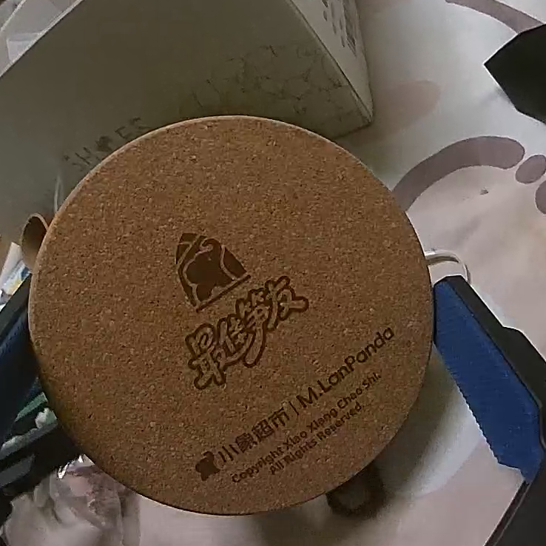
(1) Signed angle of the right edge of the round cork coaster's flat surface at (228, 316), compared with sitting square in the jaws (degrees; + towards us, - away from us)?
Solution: -9
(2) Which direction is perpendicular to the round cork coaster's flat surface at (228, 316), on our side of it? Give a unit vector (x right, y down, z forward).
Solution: [0.22, -0.04, -0.97]
